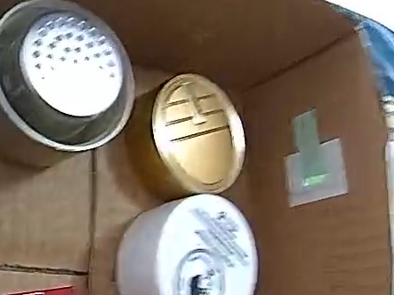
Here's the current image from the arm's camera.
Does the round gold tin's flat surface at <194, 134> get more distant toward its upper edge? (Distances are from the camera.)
Yes
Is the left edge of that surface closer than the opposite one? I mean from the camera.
Yes
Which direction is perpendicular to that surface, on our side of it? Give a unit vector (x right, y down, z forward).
(0.63, -0.23, -0.74)
